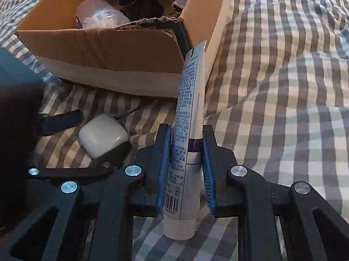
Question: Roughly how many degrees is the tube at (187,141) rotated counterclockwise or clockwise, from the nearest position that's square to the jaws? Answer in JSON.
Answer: {"direction": "clockwise", "degrees": 5}

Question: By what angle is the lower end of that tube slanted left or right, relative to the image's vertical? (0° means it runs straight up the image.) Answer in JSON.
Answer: {"direction": "left", "degrees": 4}

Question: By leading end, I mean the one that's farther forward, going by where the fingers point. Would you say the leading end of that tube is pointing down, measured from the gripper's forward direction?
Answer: No.

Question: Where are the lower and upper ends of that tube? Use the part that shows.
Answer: (179,240) and (194,41)

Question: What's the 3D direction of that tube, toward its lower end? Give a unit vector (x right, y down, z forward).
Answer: (-0.08, 1.00, -0.02)

